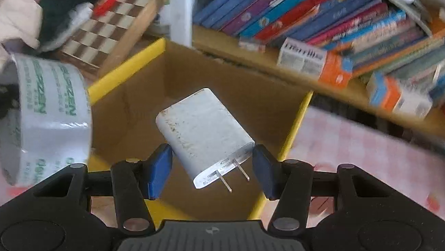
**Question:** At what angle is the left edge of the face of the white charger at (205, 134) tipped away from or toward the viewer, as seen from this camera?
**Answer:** away from the viewer by 6 degrees

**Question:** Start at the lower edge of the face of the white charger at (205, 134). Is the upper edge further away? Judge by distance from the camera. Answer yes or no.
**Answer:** yes

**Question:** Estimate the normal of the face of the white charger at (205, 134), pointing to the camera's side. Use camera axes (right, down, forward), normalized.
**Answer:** x=-0.04, y=-0.49, z=-0.87

